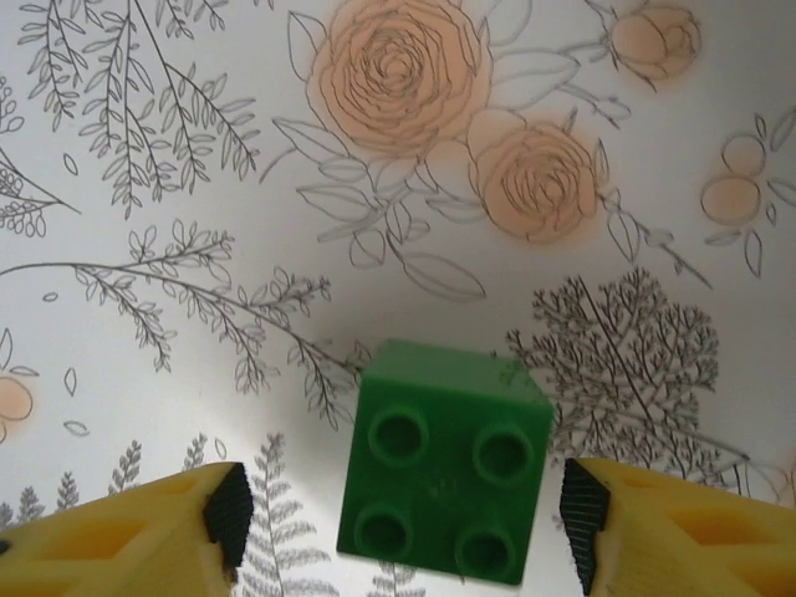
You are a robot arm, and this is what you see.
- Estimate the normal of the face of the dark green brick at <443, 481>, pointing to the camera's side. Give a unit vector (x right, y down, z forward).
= x=-0.11, y=0.01, z=-0.99
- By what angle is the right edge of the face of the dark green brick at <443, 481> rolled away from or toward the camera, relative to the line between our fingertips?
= Toward by 6°.
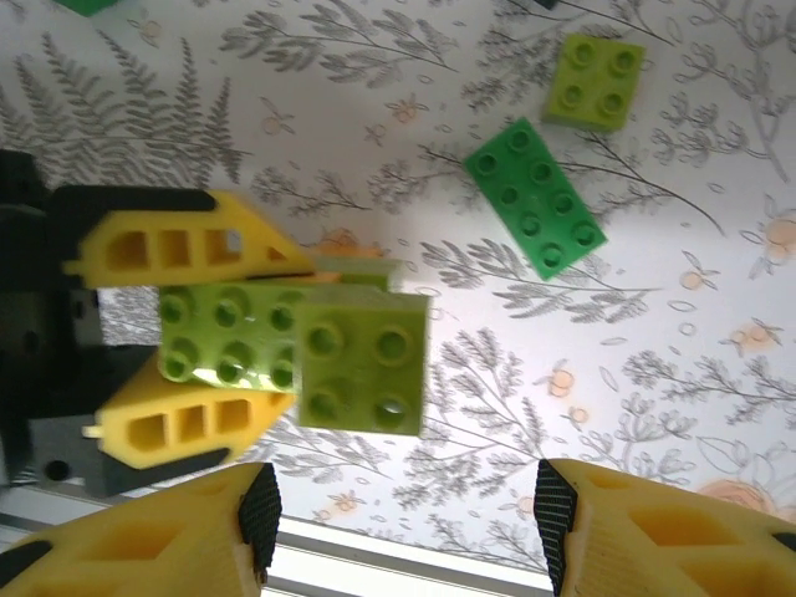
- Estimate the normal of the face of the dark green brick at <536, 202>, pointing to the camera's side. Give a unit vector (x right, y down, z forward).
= x=-0.12, y=0.17, z=-0.98
